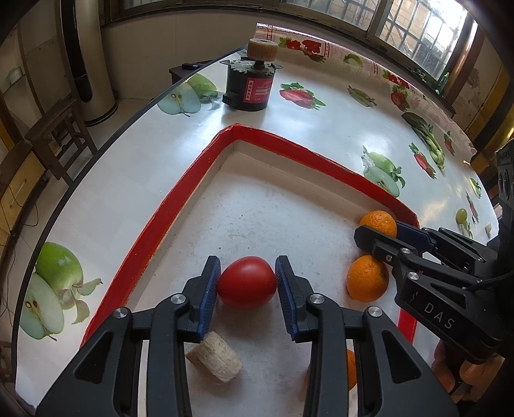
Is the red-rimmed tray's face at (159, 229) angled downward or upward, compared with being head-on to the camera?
down
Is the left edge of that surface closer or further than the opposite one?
closer
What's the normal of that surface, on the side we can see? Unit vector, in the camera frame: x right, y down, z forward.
[0.93, 0.28, -0.25]
